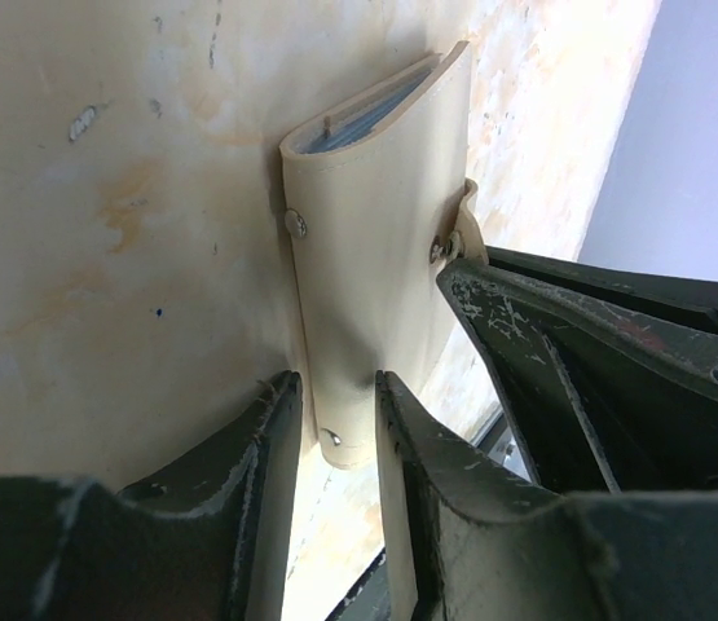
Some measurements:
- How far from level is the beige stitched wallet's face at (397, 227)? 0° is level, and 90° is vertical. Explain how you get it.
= Normal (right, down, forward): x=0.83, y=0.34, z=-0.45
Up: x=0.84, y=0.33, z=-0.43
Result: 2 degrees
